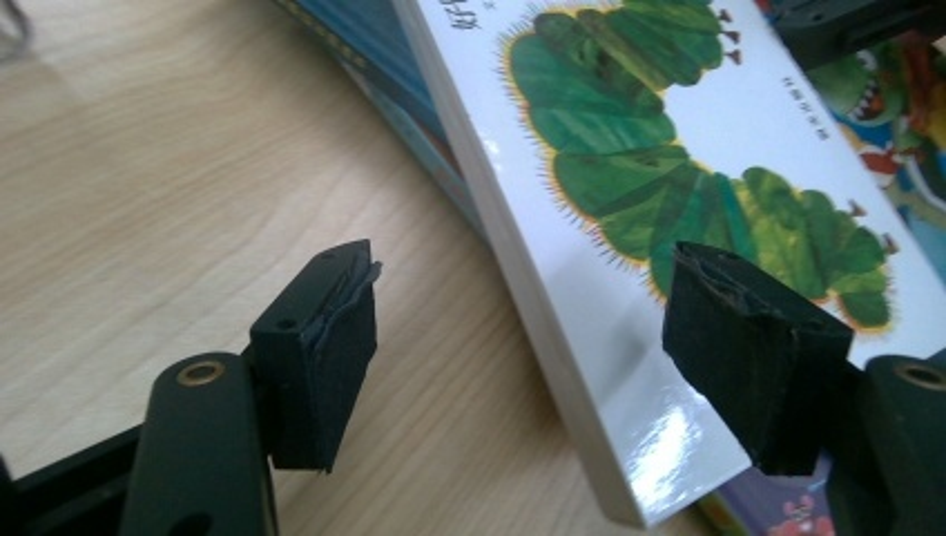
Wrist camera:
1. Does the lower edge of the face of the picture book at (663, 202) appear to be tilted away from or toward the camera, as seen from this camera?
Toward
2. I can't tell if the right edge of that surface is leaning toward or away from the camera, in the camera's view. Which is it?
Away
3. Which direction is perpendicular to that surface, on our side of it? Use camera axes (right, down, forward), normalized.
(0.24, -0.33, -0.91)
